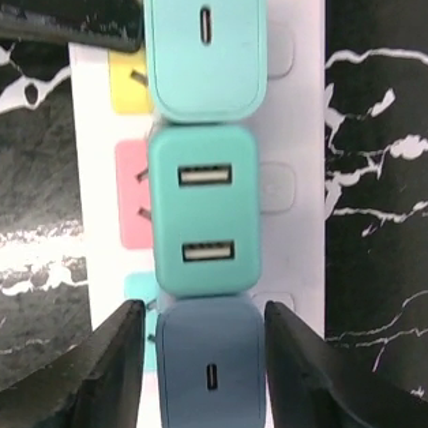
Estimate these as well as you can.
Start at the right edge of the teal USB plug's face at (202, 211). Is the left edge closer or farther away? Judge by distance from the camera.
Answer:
Closer.
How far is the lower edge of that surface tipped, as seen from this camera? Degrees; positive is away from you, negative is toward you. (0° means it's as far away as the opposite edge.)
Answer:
6
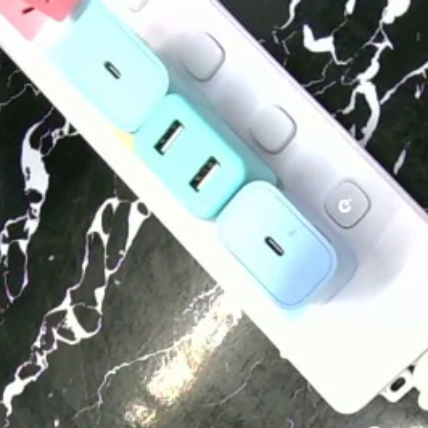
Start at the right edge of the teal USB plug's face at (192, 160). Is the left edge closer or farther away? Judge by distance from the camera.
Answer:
Farther away.
